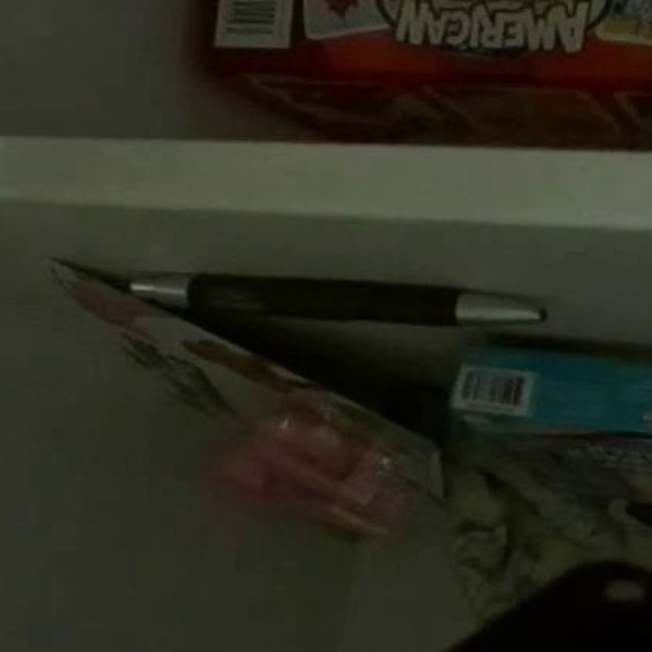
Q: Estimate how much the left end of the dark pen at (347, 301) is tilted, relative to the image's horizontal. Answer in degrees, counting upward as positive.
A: 4
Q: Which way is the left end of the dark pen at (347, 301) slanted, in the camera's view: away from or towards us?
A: away
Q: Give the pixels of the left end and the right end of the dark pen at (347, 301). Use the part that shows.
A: (130, 288) and (546, 313)
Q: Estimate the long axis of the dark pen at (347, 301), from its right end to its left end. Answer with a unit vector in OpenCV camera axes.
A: (-0.85, -0.06, 0.53)
